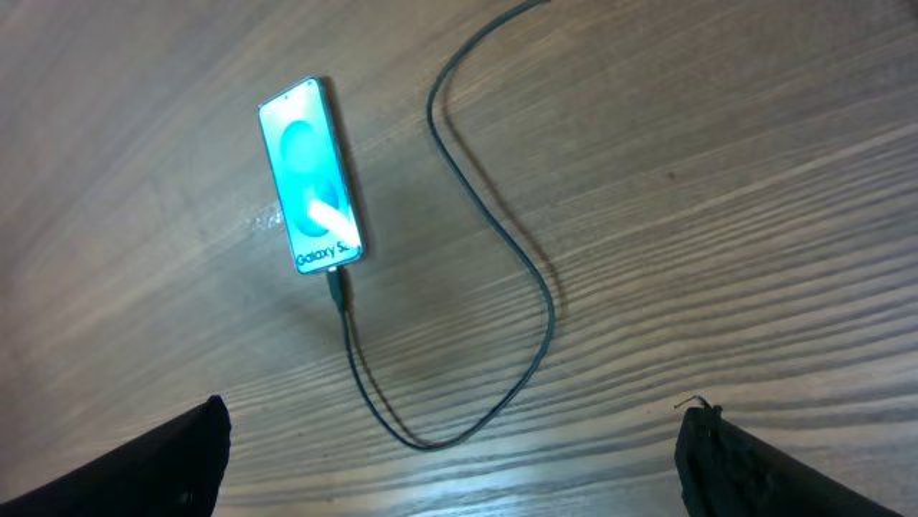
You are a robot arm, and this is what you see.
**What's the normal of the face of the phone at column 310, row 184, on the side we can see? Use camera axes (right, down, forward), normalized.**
x=-0.42, y=0.09, z=-0.90

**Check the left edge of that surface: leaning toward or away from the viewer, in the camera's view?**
Away.

